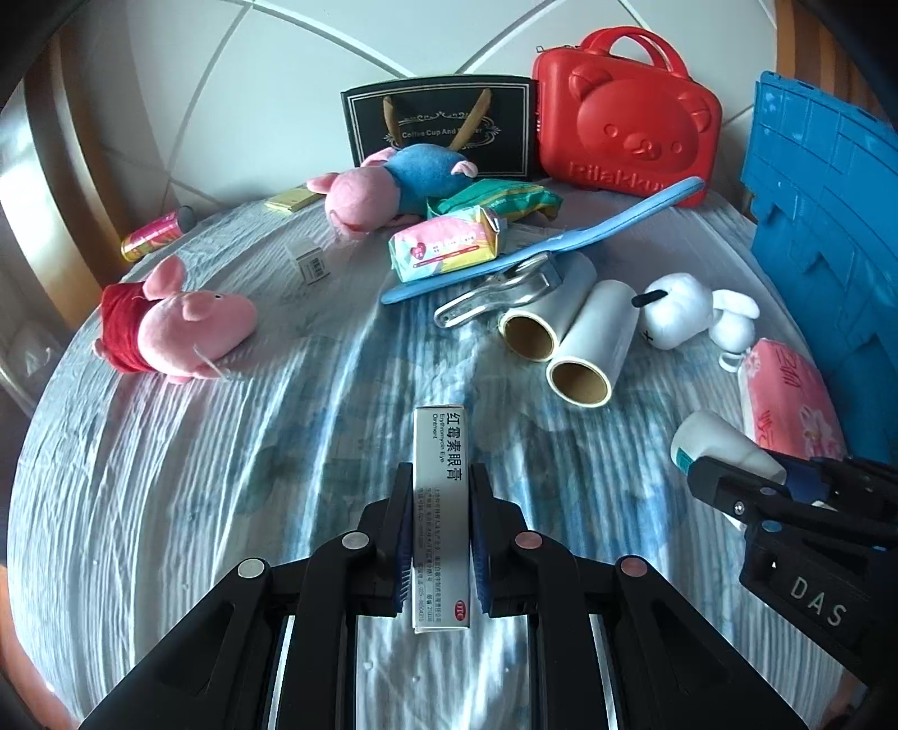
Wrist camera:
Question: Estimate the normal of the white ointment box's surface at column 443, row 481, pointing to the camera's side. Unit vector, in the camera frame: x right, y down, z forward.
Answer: [0.02, -0.50, -0.87]

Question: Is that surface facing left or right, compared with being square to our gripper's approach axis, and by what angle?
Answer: 1 deg left

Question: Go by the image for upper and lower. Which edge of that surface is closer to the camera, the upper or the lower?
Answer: lower

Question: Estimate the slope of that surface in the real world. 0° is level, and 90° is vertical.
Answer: 11 deg

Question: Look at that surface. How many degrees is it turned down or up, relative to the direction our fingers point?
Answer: 42 deg up

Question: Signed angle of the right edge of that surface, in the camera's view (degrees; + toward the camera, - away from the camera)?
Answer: 0

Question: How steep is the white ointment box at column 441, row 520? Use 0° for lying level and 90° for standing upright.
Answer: 12 deg

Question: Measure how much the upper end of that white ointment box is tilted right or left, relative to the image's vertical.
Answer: 1 deg right

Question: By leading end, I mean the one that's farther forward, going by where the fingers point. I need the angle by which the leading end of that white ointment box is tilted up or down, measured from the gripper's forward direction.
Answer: 50 deg up

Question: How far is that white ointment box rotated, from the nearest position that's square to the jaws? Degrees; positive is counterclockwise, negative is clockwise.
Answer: -1

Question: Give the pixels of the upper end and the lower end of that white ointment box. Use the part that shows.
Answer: column 443, row 405 and column 439, row 634

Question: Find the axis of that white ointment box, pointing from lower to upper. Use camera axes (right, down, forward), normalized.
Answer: [0.01, -0.88, 0.47]

